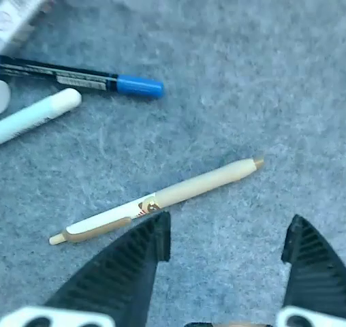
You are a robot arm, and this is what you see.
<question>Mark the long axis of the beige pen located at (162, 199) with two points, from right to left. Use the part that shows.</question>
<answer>(263, 159) and (50, 244)</answer>
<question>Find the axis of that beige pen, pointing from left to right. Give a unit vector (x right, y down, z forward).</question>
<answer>[0.90, -0.37, -0.21]</answer>
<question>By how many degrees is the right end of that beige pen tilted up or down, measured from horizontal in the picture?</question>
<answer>22° up.</answer>
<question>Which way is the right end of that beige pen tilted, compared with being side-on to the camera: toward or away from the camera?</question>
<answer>Toward.</answer>
